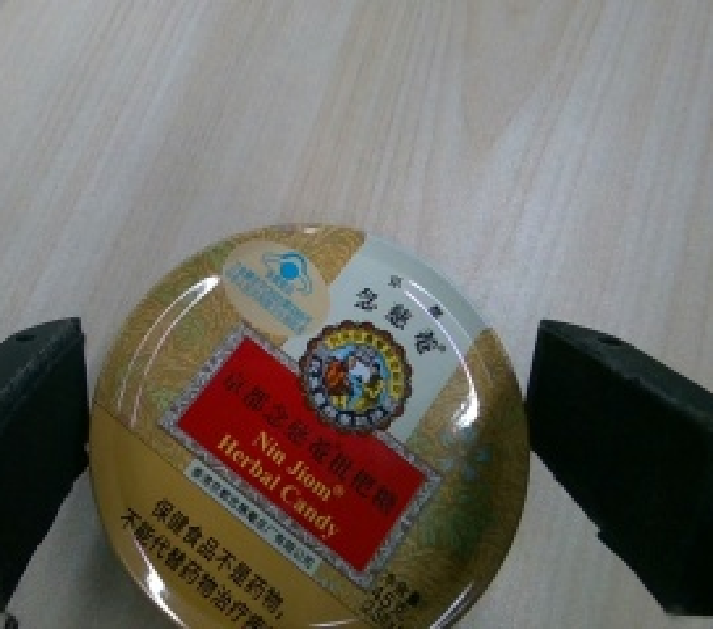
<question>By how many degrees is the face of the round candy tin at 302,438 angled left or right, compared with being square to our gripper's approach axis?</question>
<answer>3 degrees right.</answer>
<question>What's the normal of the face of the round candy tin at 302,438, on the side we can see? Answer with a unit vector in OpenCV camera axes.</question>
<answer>(0.22, -0.21, -0.95)</answer>
